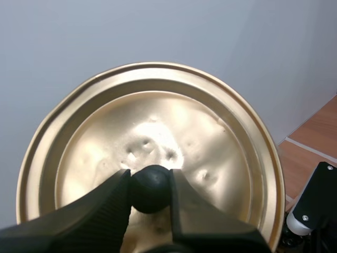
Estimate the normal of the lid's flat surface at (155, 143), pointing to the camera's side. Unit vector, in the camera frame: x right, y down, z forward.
(-0.04, -0.18, -0.98)
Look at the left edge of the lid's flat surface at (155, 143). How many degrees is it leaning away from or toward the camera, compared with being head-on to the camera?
6 deg away.
